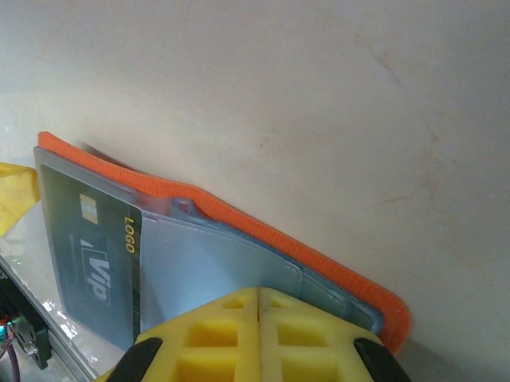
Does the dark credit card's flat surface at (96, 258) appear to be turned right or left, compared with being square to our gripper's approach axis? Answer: left
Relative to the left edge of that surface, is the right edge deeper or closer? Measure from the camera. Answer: closer
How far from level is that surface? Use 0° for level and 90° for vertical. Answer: 8°
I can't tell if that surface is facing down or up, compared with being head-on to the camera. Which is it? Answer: down
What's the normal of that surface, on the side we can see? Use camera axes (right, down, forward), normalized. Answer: x=-0.46, y=0.34, z=-0.82
